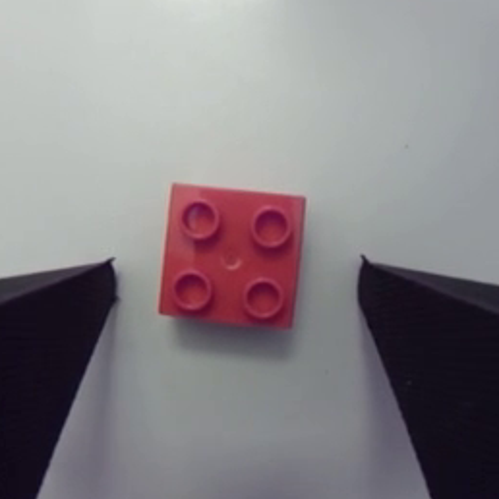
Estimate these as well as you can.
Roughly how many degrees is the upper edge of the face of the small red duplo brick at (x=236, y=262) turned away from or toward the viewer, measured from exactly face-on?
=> 6° toward
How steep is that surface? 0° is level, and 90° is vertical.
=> 1°
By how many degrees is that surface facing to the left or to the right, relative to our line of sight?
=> 0°
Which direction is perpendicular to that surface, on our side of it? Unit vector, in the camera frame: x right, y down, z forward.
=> (0.03, 0.07, -1.00)
